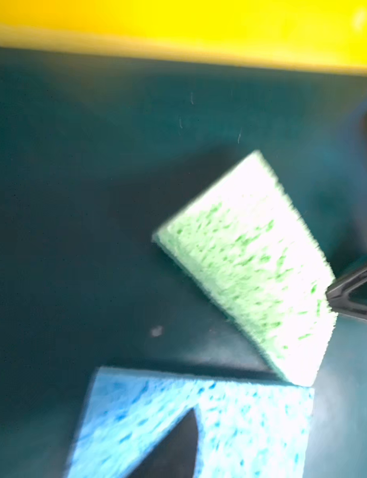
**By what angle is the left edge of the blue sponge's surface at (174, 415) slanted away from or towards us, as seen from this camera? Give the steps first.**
Normal (right, down, forward): x=0.12, y=-0.24, z=-0.96
Result: 7 degrees towards.

